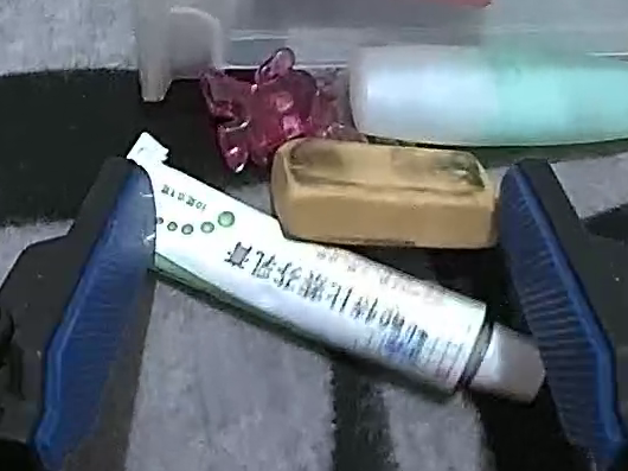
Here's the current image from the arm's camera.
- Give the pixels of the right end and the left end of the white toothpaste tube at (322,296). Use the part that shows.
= (543,380) and (108,192)
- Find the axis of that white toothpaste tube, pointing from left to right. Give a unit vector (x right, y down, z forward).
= x=0.91, y=0.41, z=-0.08
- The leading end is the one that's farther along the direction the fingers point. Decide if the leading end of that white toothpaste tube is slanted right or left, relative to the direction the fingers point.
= Left
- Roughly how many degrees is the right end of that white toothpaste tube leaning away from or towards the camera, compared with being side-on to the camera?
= 2° towards
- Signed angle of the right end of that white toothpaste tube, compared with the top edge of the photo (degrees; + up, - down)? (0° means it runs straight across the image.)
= -23
